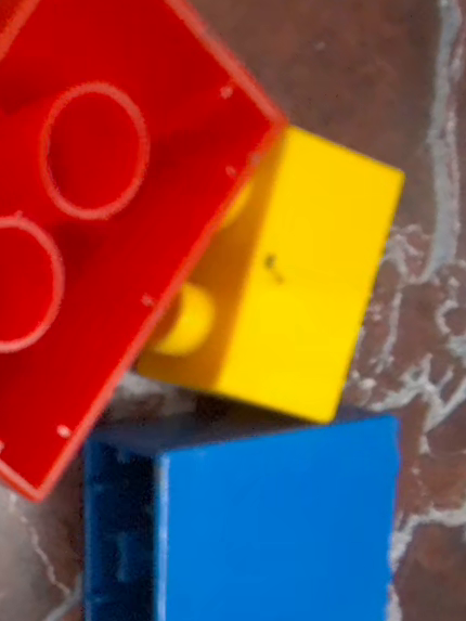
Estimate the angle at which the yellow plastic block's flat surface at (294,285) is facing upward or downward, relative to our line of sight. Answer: down by 2 degrees
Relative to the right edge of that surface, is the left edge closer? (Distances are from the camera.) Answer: yes
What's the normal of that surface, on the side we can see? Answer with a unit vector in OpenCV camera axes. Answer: [0.70, 0.05, -0.72]
